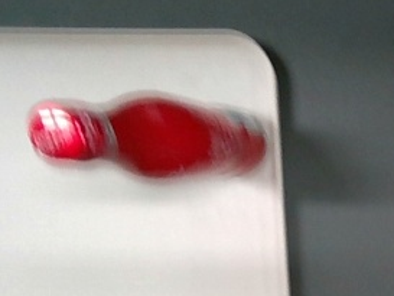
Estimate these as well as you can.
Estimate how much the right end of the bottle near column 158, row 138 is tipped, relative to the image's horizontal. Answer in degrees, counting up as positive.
-5
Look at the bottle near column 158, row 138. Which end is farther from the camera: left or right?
the right end
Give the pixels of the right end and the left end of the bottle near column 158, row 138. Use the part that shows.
column 266, row 147 and column 28, row 127
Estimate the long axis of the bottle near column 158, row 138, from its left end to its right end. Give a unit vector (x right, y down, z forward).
x=0.56, y=0.02, z=0.83
